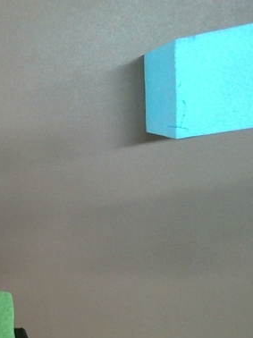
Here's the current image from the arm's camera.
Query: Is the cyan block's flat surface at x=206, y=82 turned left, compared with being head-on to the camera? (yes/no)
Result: No.
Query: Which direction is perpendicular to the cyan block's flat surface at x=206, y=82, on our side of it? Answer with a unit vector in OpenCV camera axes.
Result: (0.22, 0.16, -0.96)
